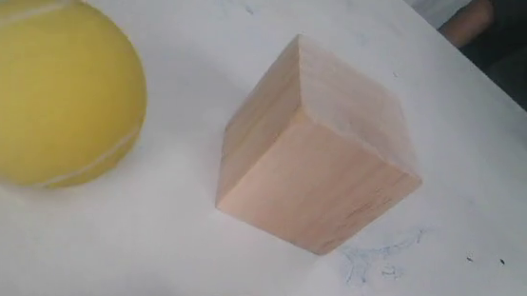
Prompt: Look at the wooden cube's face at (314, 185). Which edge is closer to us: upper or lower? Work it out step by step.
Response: Normal (right, down, forward): (-0.04, 0.62, -0.78)
Result: Upper.

